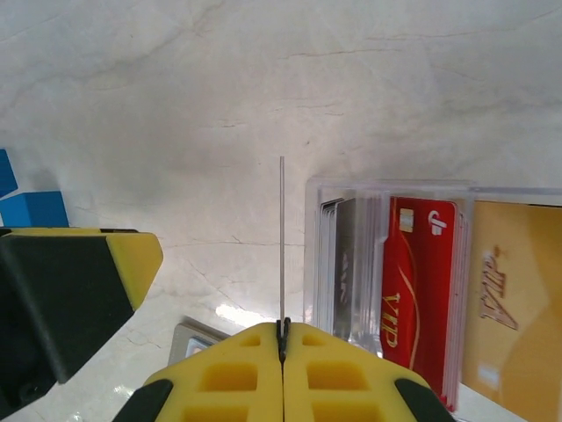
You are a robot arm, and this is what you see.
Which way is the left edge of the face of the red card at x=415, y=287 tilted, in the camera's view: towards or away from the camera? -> away
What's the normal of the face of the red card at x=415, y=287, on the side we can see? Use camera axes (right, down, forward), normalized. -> (-0.86, 0.07, -0.50)
